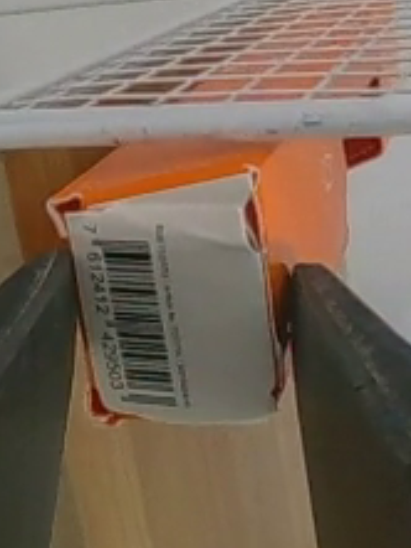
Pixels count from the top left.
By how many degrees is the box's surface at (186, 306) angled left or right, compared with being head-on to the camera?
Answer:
left by 19 deg
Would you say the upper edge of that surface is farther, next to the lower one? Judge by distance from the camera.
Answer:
no
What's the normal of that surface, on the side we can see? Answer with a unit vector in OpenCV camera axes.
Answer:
[-0.26, 0.50, -0.83]
